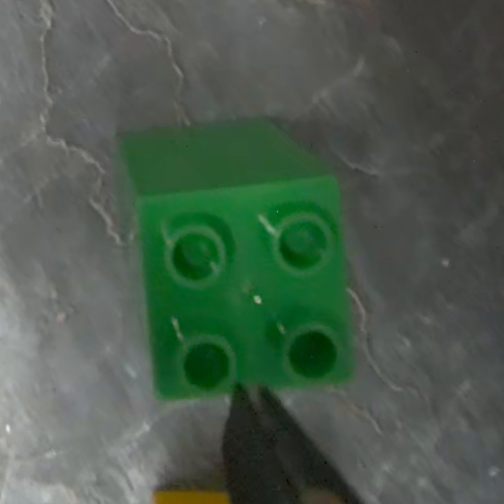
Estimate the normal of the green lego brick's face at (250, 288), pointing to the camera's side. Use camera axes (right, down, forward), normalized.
x=0.20, y=0.27, z=-0.94
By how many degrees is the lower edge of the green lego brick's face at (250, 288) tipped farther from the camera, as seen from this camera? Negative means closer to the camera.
18
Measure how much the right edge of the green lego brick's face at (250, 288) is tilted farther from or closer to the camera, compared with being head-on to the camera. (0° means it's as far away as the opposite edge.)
Farther by 12°
